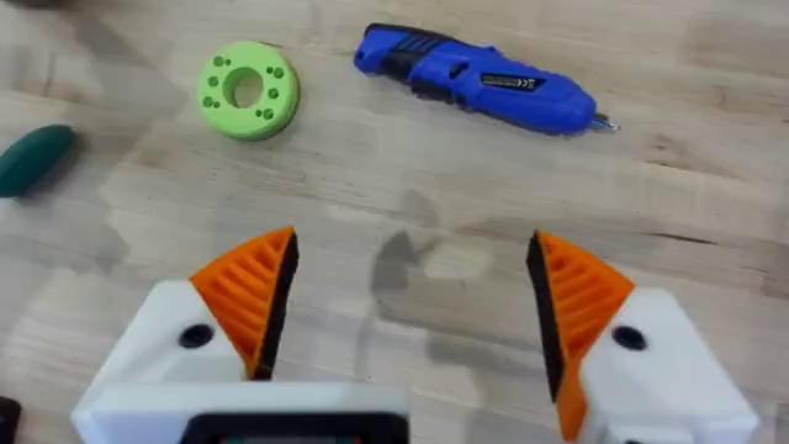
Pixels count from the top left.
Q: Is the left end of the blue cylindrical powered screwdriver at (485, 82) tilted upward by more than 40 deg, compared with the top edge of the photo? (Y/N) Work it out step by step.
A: Ends: left (358, 38); right (618, 127)
Result: N
